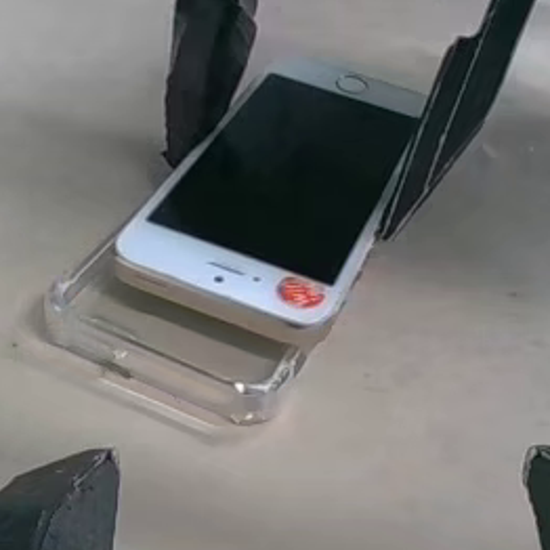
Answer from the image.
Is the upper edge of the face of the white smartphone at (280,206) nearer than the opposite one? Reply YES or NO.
NO
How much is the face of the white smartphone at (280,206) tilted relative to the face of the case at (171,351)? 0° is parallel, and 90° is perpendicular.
2 degrees
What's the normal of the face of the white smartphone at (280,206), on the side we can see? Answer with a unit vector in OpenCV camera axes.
x=0.14, y=-0.76, z=-0.63
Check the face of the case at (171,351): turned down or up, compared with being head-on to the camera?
up
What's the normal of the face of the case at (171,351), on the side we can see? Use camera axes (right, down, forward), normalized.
x=0.16, y=-0.77, z=-0.61
